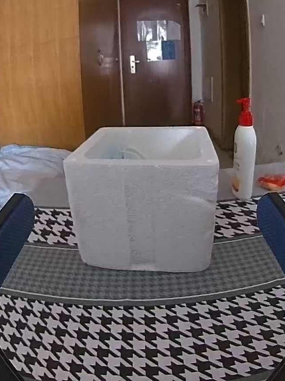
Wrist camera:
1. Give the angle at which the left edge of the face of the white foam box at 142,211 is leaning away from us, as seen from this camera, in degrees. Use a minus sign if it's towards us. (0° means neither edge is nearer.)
8
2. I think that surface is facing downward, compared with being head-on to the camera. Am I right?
Yes.
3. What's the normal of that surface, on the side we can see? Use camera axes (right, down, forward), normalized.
x=-0.11, y=0.46, z=-0.88
